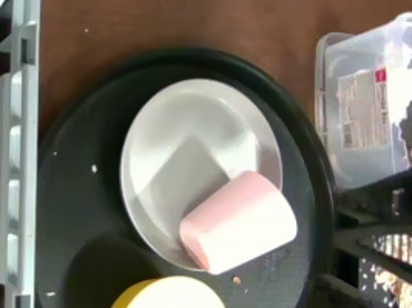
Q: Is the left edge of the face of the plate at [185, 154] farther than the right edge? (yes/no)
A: no
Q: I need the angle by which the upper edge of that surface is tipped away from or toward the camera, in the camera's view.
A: 1 degree away
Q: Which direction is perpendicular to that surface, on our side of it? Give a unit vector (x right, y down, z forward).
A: x=0.60, y=-0.02, z=-0.80
